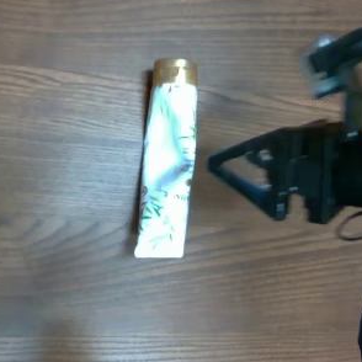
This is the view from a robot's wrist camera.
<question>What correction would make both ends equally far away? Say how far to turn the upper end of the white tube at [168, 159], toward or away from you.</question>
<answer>turn it toward me by 5°</answer>
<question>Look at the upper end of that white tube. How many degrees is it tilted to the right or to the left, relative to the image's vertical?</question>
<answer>right by 5°</answer>
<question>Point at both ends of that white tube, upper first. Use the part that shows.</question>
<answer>[177, 59] and [158, 259]</answer>
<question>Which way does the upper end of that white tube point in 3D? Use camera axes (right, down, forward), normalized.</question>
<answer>[0.09, -0.99, 0.04]</answer>
